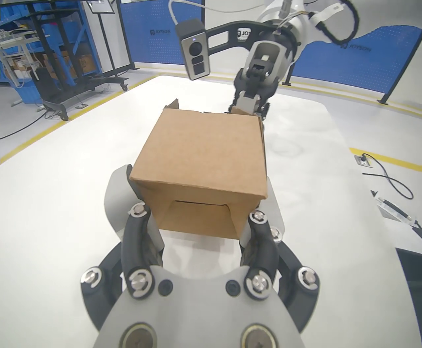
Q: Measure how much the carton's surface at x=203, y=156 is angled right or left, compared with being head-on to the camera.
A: Right by 5 deg
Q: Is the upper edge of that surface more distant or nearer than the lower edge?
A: More distant
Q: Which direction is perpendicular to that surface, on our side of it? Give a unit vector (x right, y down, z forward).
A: x=0.10, y=-0.63, z=-0.77
